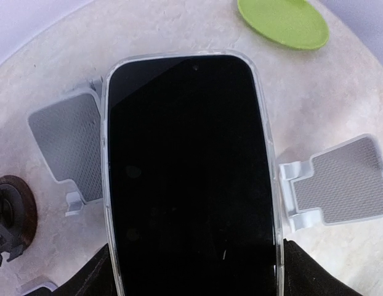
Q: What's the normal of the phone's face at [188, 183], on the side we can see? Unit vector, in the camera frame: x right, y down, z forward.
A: [0.03, -0.17, -0.99]
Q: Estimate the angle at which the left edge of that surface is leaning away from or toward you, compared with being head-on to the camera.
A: 1 degree toward
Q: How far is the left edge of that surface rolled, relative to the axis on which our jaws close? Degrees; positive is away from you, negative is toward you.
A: -4
